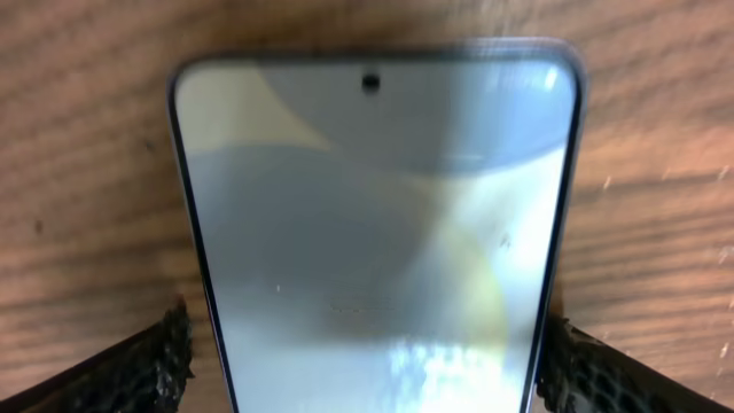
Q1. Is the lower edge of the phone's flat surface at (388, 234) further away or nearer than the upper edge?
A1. Further away.

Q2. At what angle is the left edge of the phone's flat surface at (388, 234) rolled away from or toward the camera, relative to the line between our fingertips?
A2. Away by 1°.

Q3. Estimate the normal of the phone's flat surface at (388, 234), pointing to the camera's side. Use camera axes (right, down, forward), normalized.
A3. x=-0.03, y=0.37, z=-0.93

